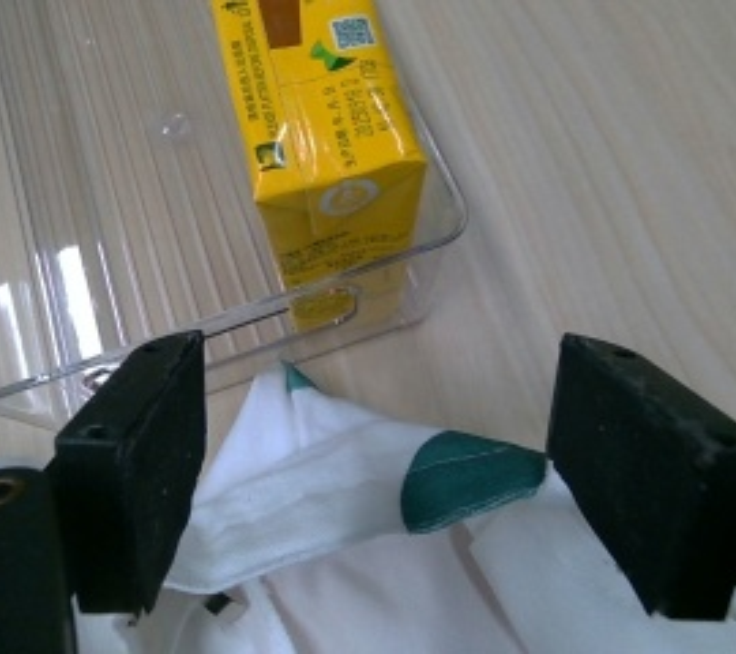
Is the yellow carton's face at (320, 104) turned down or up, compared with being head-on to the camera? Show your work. Normal (right, down, forward): [0.02, -0.28, -0.96]
Result: Up
